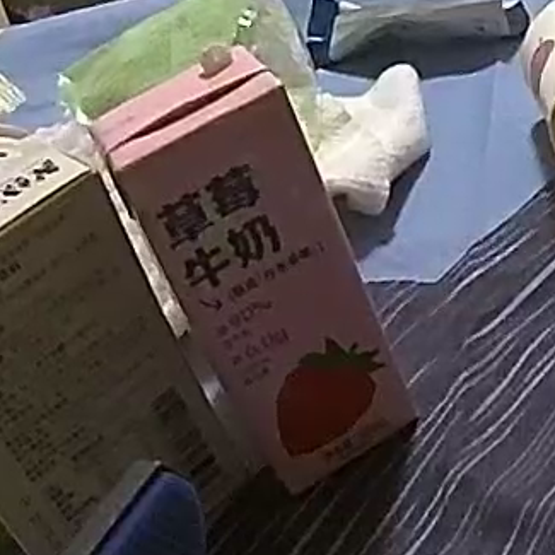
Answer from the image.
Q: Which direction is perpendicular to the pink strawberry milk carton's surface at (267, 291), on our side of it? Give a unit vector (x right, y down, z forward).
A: [0.36, 0.43, -0.83]
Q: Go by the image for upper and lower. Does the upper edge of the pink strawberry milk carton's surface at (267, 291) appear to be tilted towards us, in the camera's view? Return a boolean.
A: True
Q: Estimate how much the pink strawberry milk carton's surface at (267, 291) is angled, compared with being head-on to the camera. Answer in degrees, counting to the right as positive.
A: 23
